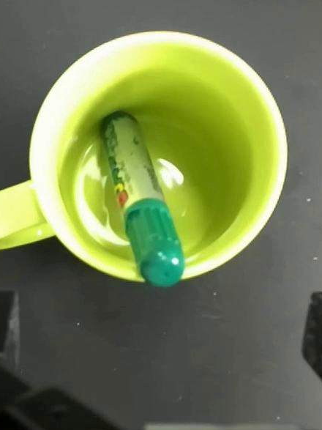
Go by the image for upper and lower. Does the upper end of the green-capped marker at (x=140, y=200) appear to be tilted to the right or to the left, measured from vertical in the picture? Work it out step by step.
Ends: upper (x=112, y=113); lower (x=169, y=285)
Result: to the left
